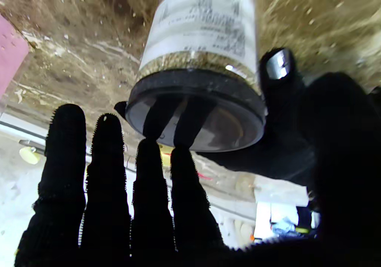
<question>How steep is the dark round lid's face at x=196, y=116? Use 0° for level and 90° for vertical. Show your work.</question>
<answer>Normal (right, down, forward): (-0.09, 0.84, -0.54)
Up: (-0.12, 0.90, -0.42)
Result: 8°</answer>
